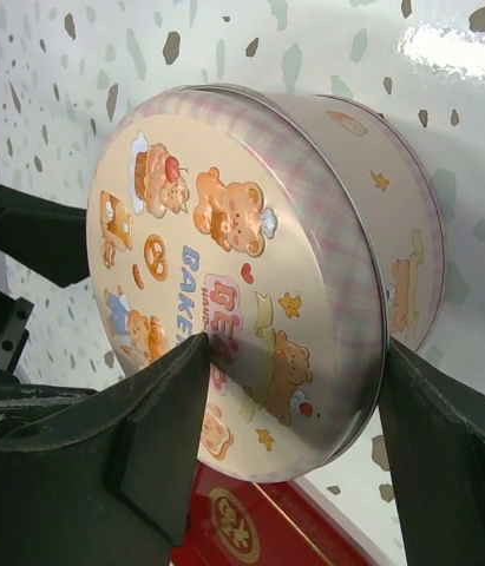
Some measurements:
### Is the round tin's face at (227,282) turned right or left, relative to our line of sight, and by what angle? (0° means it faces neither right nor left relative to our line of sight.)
Left by 48 degrees.

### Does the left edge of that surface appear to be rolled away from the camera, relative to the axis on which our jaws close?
Yes.

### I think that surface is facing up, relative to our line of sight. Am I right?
No.

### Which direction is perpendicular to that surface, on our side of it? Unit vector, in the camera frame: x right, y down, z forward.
(-0.70, 0.26, -0.67)

